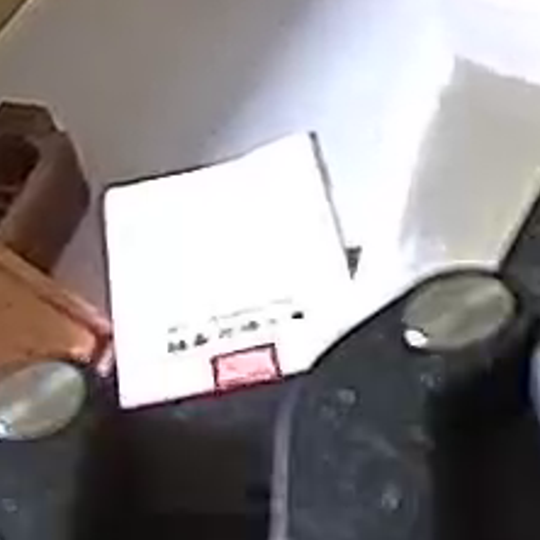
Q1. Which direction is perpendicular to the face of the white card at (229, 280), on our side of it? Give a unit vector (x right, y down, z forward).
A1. [-0.31, -0.73, -0.61]

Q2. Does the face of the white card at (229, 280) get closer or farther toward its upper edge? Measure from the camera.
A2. Farther

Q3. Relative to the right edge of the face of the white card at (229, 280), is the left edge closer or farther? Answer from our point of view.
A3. Farther

